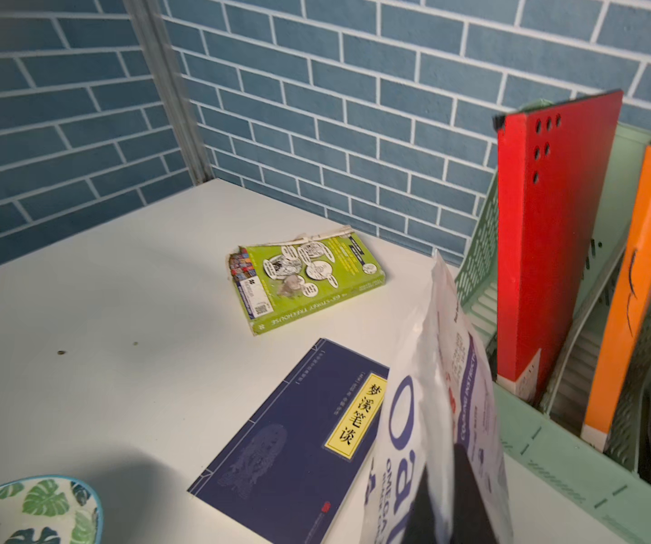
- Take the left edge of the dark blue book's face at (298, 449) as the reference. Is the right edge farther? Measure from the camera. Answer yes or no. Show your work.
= Normal (right, down, forward): x=-0.09, y=-0.76, z=-0.64
Result: no
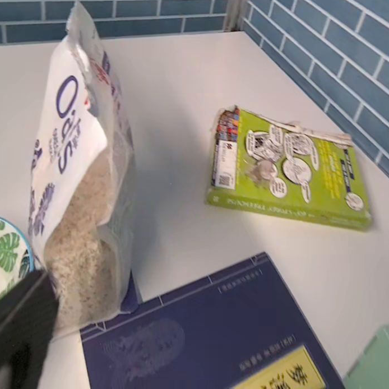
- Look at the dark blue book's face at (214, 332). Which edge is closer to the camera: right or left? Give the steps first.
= Normal (right, down, forward): x=0.16, y=-0.67, z=-0.73
Result: left
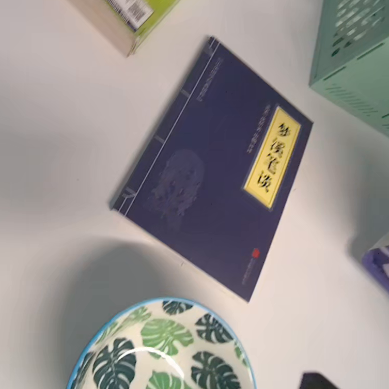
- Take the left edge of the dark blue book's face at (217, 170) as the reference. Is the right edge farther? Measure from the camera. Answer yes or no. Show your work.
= Normal (right, down, forward): x=0.47, y=-0.19, z=-0.86
Result: yes
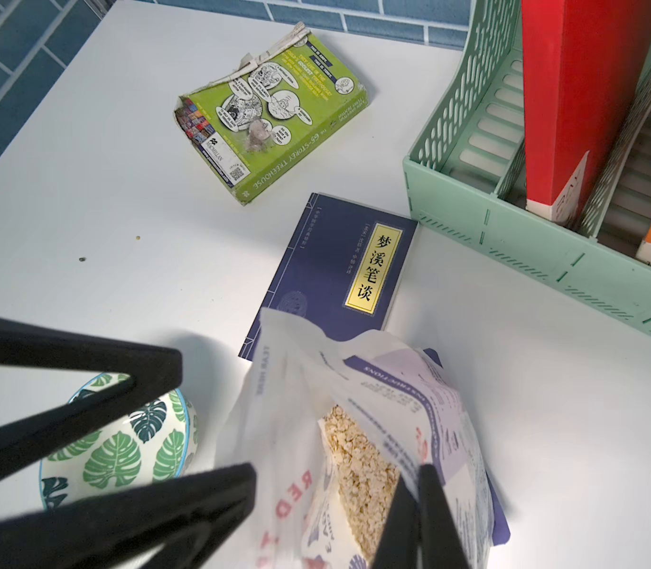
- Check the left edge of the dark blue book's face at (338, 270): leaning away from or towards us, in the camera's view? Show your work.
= Normal (right, down, forward): x=-0.33, y=-0.33, z=-0.89
Result: away
